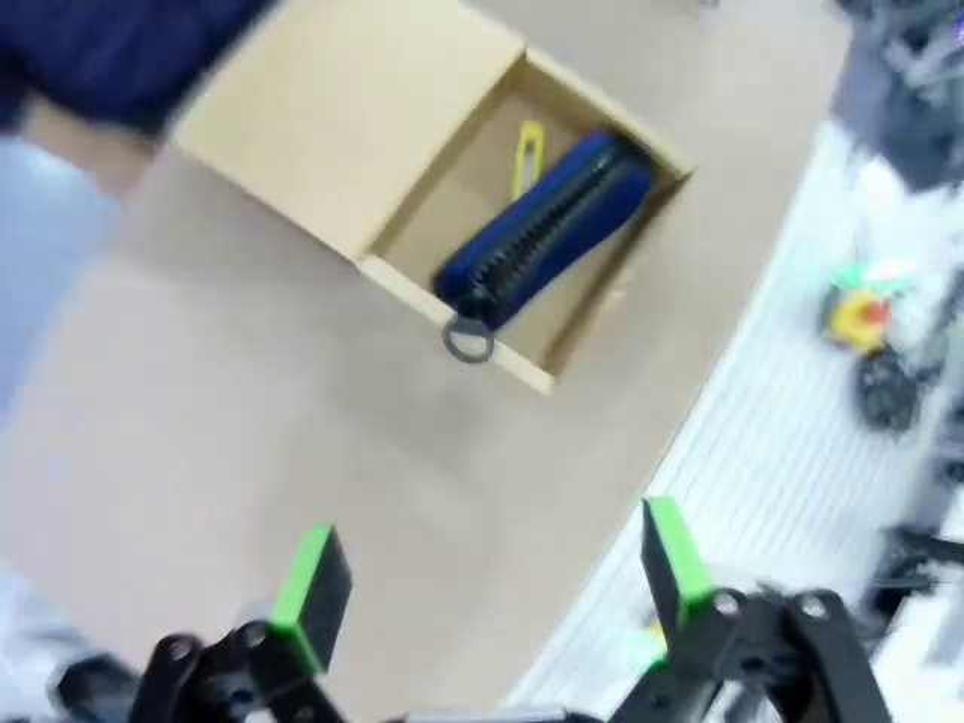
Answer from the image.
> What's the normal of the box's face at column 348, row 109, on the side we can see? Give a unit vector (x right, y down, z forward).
(0.13, -0.03, -0.99)
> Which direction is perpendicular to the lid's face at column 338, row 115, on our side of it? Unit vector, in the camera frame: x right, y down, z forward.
(0.13, -0.03, -0.99)
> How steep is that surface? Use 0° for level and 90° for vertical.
2 degrees.
